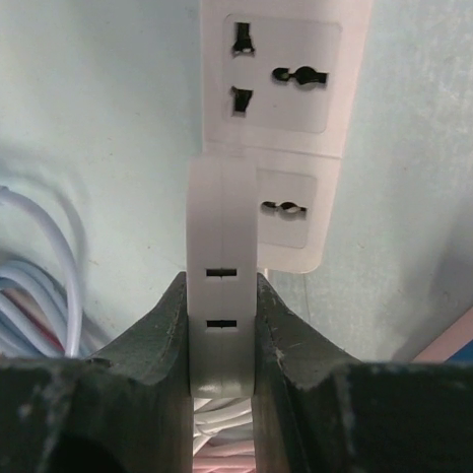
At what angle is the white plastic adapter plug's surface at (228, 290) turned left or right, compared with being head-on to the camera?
9 degrees right
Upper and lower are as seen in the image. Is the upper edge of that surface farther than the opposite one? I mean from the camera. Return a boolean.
false
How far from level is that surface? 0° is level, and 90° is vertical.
27 degrees
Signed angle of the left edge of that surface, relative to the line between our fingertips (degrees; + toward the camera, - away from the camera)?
7
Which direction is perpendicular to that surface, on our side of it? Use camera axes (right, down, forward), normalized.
x=0.15, y=0.35, z=-0.93
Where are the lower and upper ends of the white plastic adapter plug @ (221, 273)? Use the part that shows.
(222, 396) and (220, 155)
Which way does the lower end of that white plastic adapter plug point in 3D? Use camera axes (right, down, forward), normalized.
x=0.00, y=0.94, z=0.35
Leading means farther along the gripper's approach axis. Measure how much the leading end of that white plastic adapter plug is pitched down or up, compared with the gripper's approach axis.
59 degrees up
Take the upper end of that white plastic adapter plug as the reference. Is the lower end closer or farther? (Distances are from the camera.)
farther
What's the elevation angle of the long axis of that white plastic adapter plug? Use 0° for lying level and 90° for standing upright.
18 degrees
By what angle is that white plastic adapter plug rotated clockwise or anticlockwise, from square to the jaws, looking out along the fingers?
0 degrees
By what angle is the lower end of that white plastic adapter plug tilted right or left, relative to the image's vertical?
1 degree right
